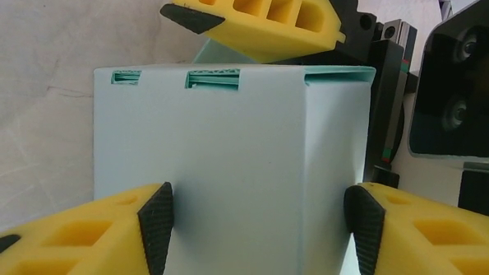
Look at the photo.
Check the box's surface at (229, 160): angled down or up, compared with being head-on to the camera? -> Down.
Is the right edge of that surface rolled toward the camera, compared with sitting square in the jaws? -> Yes.
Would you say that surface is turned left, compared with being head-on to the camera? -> Yes.
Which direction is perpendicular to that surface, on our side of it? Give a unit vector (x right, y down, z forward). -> (-0.66, 0.10, -0.75)
